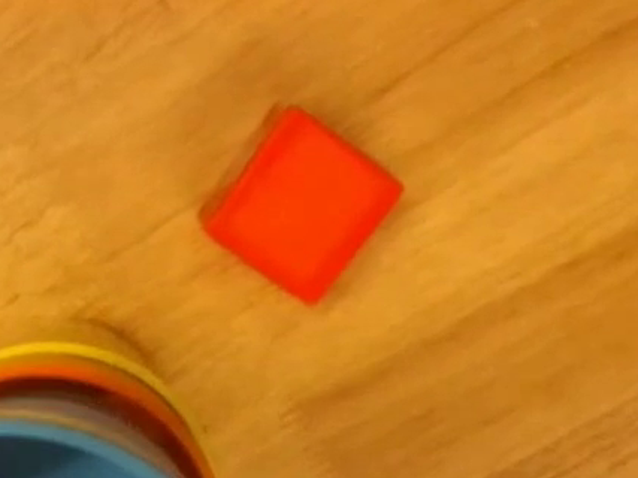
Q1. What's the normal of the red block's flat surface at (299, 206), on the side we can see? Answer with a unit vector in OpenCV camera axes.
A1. (0.14, 0.15, -0.98)

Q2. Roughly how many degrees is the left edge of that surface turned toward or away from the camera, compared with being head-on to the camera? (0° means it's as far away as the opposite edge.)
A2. 7 deg toward

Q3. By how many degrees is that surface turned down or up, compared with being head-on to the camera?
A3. 7 deg down

